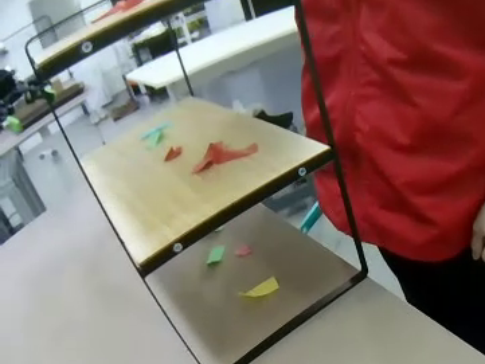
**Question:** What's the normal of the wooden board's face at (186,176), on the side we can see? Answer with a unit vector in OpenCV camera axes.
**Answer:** [-0.33, -0.84, -0.43]

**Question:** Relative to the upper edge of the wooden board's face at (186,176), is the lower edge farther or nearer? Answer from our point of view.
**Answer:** nearer

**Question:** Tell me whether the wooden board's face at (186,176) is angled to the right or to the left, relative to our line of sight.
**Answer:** to the left

